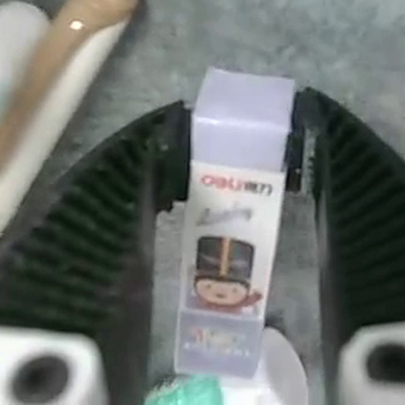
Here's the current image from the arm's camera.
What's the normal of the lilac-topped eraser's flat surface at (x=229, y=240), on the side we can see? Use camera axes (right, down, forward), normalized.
[-0.14, 0.56, -0.82]
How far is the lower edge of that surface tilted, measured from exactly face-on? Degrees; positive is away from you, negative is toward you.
37
